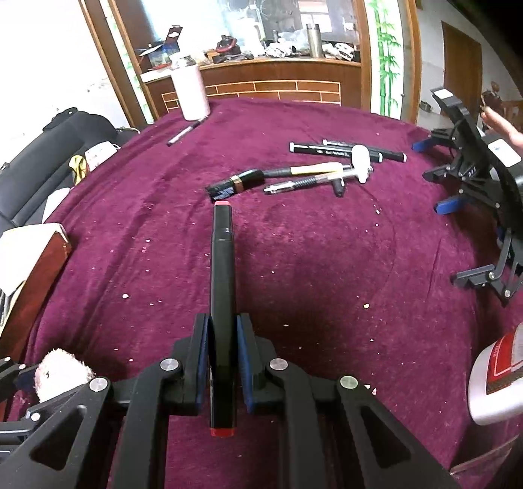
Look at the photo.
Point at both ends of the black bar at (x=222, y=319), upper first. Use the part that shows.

(x=221, y=201) and (x=222, y=436)

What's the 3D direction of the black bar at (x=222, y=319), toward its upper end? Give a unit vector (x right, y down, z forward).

x=-0.10, y=-0.82, z=0.56

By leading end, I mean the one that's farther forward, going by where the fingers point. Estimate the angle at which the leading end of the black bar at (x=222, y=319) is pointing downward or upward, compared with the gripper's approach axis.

Up by 44 degrees

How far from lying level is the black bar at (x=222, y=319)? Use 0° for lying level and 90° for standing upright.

5 degrees

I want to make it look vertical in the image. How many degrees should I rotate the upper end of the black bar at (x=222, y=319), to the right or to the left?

0 degrees

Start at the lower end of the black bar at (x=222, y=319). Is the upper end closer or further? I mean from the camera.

Further

